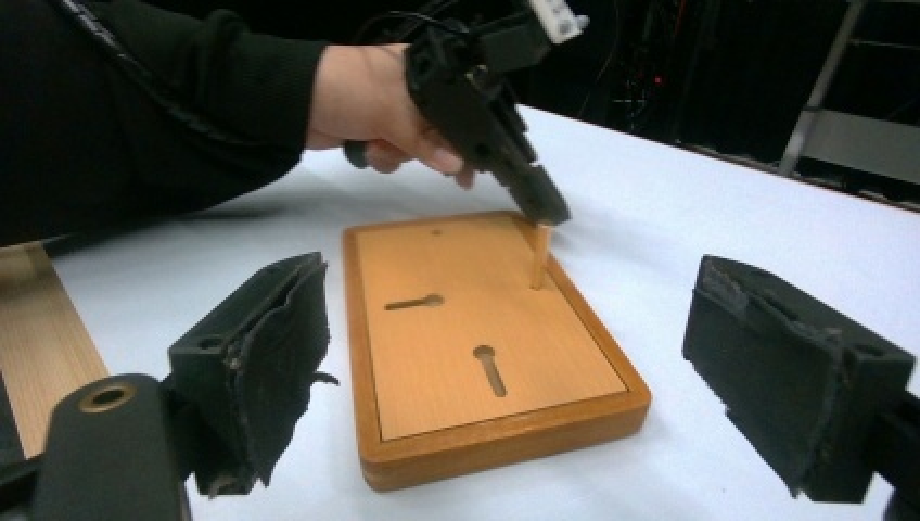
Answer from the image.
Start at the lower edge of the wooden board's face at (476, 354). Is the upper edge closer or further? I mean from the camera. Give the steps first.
Normal (right, down, forward): [-0.01, -0.83, -0.56]
Result: Further.
